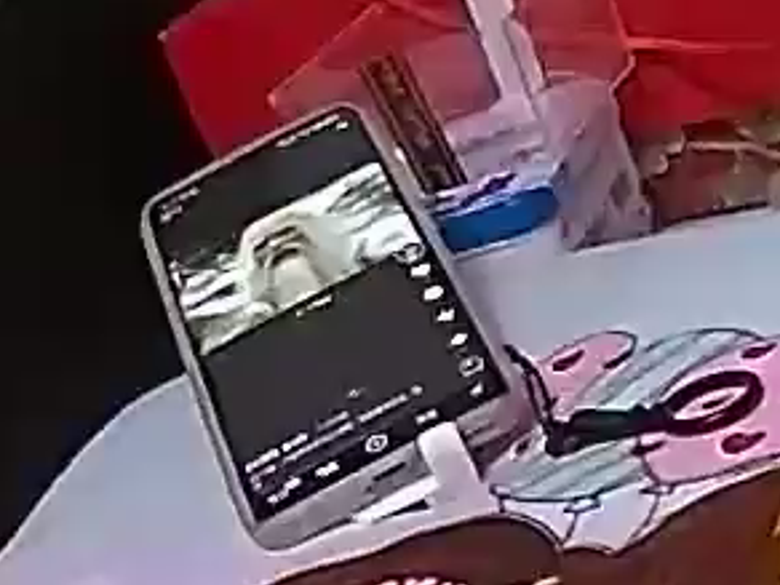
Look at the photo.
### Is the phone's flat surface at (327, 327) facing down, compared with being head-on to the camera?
No.

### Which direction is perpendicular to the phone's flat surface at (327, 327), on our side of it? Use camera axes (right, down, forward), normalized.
(-0.33, -0.69, -0.65)

